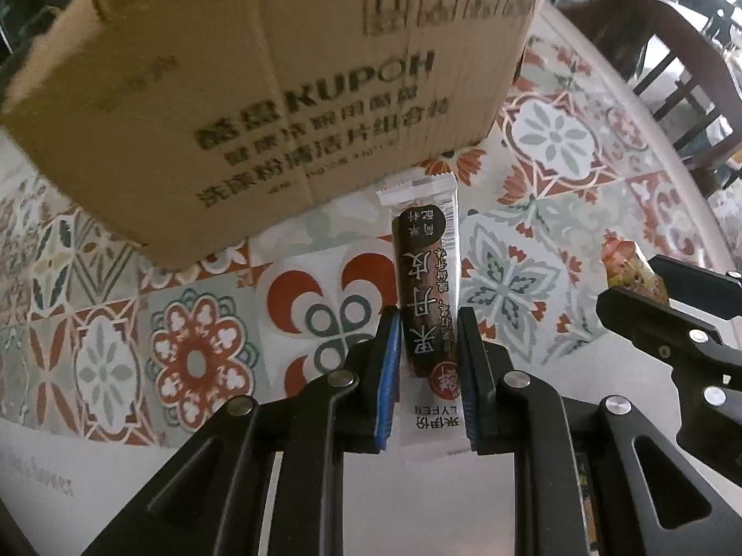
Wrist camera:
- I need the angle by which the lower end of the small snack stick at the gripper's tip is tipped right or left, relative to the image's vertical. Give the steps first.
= Ends: lower (433, 454); upper (424, 174)
Result: 2° right
